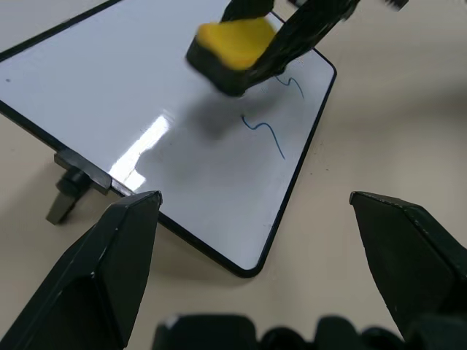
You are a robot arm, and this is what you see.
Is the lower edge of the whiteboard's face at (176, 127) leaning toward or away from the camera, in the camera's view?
toward
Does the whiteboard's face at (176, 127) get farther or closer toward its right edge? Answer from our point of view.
farther
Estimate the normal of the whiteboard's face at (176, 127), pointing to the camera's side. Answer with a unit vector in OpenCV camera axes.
(0.49, -0.39, -0.78)
